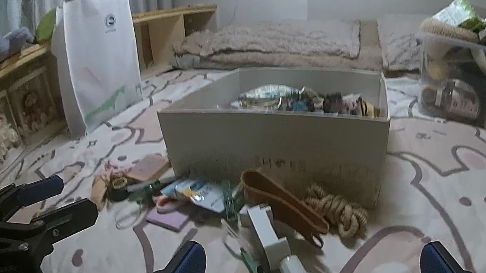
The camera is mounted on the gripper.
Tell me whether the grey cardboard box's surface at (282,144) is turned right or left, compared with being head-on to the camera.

Left.

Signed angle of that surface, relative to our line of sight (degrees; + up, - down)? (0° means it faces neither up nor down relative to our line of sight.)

-28

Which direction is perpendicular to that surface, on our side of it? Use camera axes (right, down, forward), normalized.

[-0.44, 0.42, -0.80]

